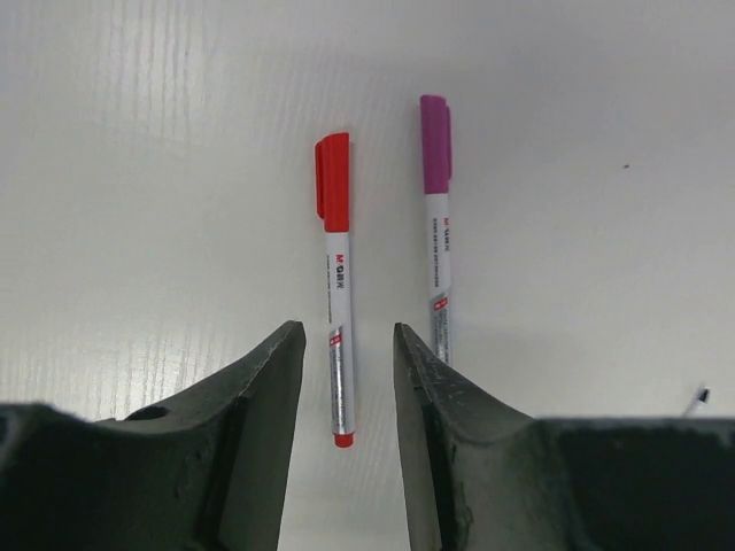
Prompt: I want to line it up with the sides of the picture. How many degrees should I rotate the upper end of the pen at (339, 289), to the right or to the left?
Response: turn it right by 3 degrees

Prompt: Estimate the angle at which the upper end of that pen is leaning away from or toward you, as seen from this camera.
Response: toward by 13 degrees

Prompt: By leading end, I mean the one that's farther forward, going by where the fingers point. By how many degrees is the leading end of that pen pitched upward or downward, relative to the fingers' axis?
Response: up by 50 degrees

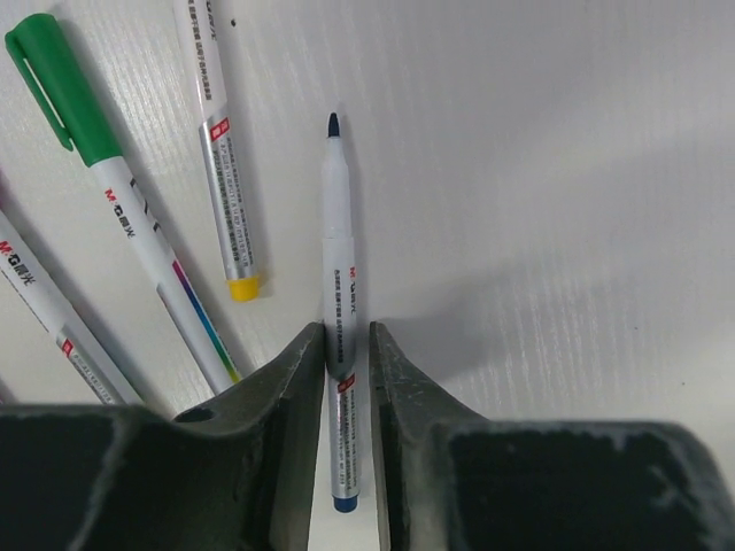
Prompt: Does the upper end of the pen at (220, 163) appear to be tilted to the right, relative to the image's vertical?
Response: nope

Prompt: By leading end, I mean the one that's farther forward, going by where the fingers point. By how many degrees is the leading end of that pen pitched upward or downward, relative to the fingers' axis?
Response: up by 55 degrees

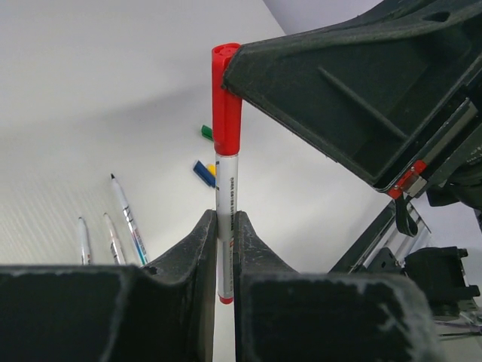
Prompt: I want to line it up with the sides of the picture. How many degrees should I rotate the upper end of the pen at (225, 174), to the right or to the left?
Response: 0 degrees

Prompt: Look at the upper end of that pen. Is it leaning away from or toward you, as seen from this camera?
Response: toward

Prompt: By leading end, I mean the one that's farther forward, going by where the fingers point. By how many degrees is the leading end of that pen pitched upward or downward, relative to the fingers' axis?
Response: up by 69 degrees

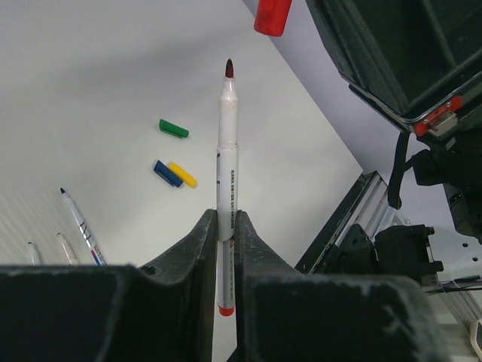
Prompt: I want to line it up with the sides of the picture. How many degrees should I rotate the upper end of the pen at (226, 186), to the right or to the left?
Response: turn it left by 1 degree

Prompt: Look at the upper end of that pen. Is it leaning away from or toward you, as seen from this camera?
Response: toward

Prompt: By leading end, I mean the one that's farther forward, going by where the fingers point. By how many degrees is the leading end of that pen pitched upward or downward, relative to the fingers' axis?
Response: up by 60 degrees

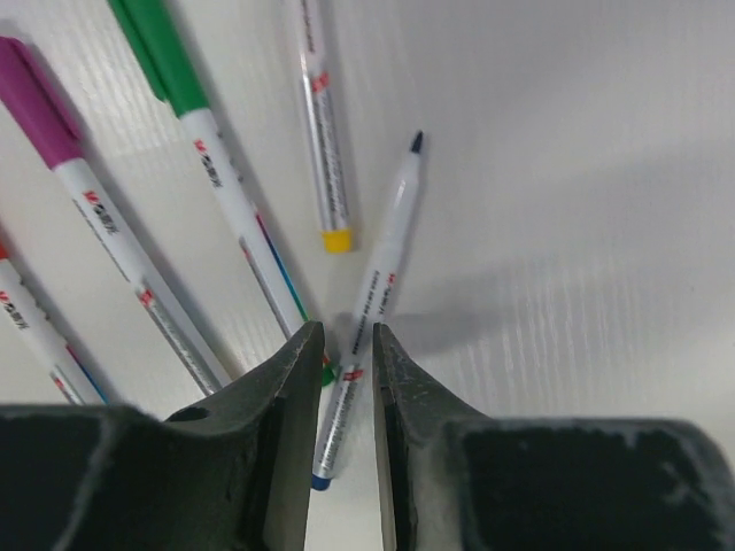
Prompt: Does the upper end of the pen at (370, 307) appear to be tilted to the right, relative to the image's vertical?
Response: yep

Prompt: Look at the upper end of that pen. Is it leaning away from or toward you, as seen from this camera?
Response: toward

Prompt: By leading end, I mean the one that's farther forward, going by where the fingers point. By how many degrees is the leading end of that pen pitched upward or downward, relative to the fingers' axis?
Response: up by 56 degrees

